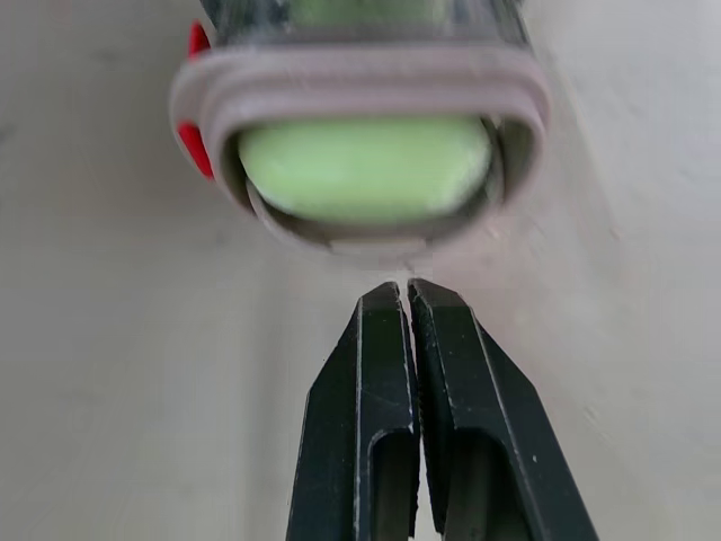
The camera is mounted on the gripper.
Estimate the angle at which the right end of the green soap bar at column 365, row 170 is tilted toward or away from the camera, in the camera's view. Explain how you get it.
Ends: right column 491, row 167; left column 240, row 173
Axis, left to right (right, down, forward): x=1.00, y=-0.02, z=-0.01
Result: 0 degrees

